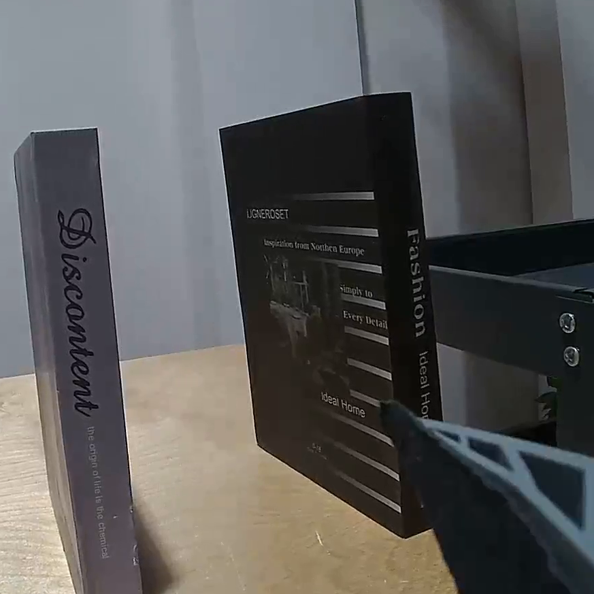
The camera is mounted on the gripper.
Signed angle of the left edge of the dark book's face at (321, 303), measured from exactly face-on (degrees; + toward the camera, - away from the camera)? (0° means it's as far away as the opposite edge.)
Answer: -56
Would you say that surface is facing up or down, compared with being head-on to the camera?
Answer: down
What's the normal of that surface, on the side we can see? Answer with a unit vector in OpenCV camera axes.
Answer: x=-0.83, y=0.19, z=-0.52
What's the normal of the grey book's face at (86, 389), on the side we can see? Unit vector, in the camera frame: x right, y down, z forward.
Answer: x=0.41, y=0.15, z=-0.90
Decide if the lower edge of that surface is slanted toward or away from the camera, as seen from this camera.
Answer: away from the camera
